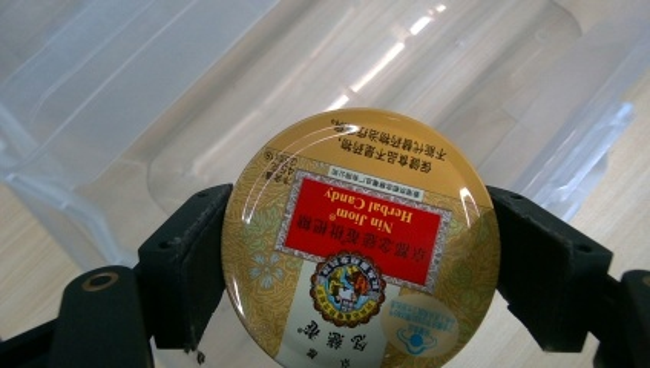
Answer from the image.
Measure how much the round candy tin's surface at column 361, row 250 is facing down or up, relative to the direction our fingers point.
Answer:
up by 23°
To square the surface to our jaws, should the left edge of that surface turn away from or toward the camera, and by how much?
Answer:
0°
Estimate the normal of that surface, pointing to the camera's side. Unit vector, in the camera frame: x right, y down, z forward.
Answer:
(0.00, -0.07, -1.00)
